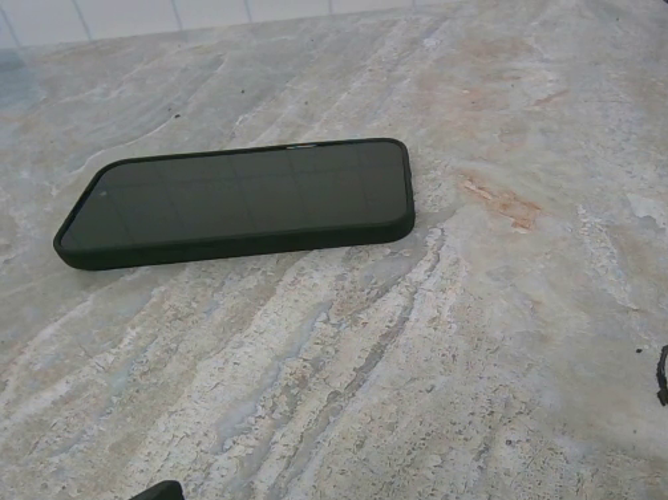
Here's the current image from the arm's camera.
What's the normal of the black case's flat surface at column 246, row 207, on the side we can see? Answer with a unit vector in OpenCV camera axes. (-0.16, -0.76, -0.63)
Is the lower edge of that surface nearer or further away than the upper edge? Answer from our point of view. Nearer
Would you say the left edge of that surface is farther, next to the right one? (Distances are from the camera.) Yep
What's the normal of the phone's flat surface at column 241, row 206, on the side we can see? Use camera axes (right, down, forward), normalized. (-0.16, -0.75, -0.64)
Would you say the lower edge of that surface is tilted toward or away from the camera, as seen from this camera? Toward
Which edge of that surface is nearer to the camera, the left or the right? Right
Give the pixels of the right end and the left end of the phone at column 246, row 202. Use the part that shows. column 412, row 184 and column 47, row 225
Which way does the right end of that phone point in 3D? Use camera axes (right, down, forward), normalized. (0.99, -0.13, -0.10)
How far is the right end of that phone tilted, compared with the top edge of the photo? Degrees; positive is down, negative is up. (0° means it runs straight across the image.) -6
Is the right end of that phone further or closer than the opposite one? Closer
